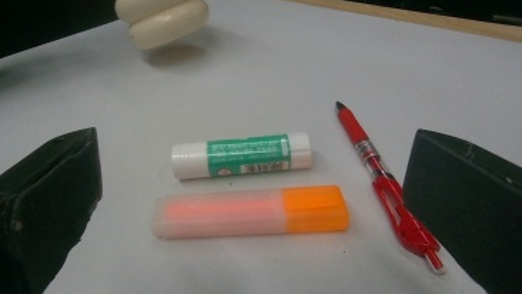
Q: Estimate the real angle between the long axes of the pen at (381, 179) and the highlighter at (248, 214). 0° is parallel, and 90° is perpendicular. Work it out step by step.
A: Ends: lower (434, 275); upper (338, 101)
Axis, upper to lower (right, down, forward): x=0.10, y=0.67, z=-0.74
Other ends: right (347, 208); left (153, 219)
Other axis, left to right: x=1.00, y=-0.09, z=0.01
Result: 88°
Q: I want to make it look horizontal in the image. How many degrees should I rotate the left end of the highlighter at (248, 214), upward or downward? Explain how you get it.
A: Ends: left (153, 219); right (347, 208)
Result: turn it 3° up
